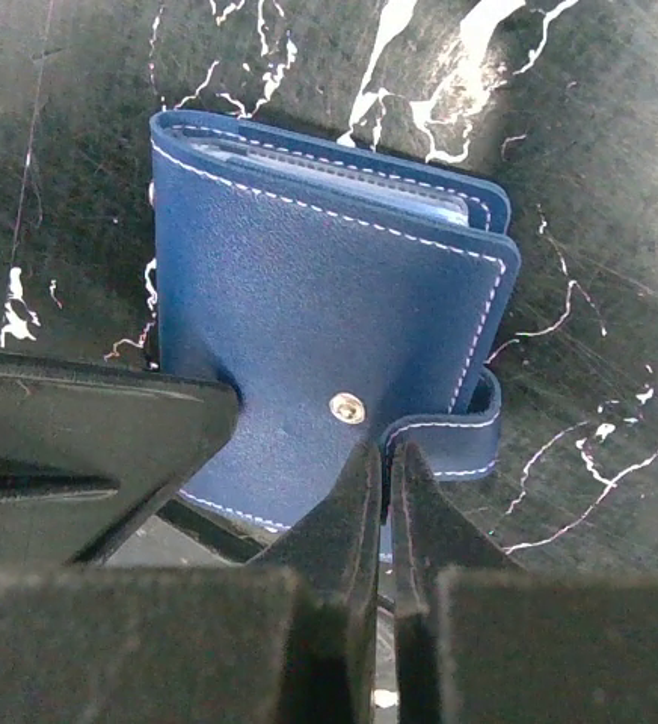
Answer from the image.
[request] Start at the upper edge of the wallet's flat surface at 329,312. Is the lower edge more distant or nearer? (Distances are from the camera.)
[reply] more distant
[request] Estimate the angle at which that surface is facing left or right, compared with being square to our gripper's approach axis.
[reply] left by 14°
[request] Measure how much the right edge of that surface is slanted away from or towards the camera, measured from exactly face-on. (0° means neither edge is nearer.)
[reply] towards by 21°
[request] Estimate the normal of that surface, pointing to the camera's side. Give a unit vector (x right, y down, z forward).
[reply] [-0.31, 0.59, -0.75]
